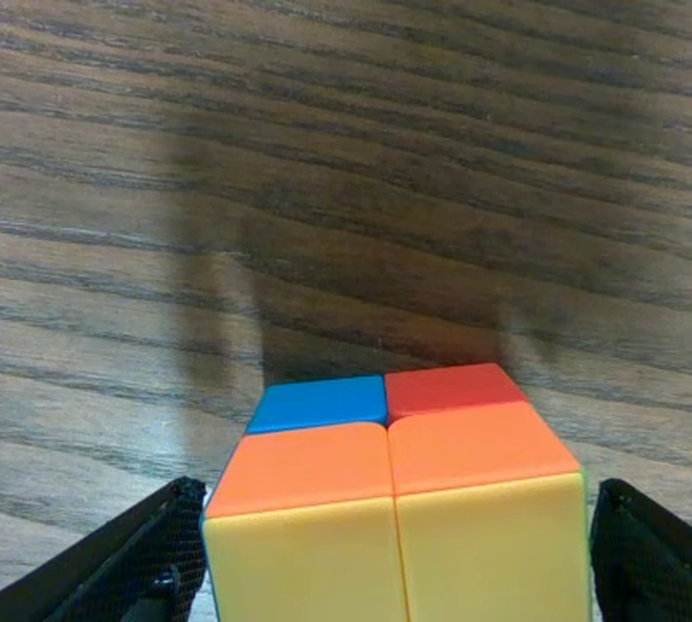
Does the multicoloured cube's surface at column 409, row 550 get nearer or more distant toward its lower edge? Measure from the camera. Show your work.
Normal (right, down, forward): [-0.02, 0.12, -0.99]
Result: more distant

